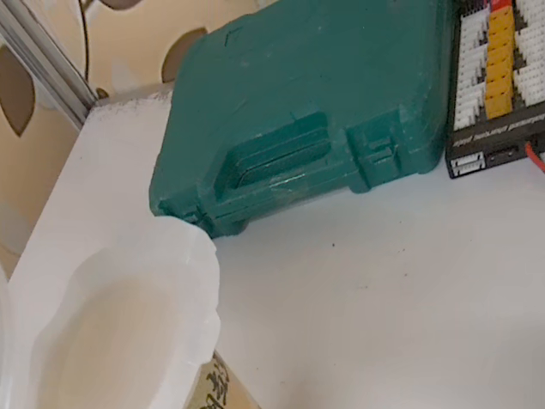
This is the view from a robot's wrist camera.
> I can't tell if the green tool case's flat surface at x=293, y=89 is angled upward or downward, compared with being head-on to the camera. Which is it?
up
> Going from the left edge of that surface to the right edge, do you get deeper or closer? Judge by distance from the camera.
closer
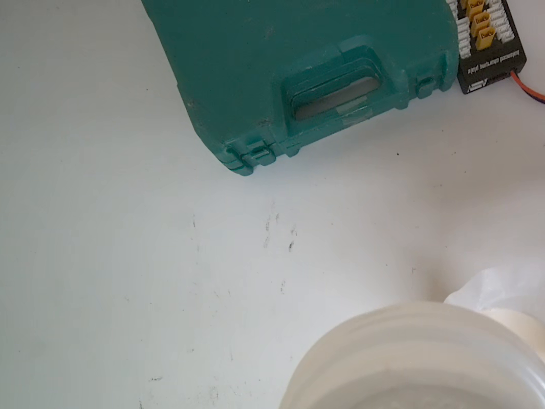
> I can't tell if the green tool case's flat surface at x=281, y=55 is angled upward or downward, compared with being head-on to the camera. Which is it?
up
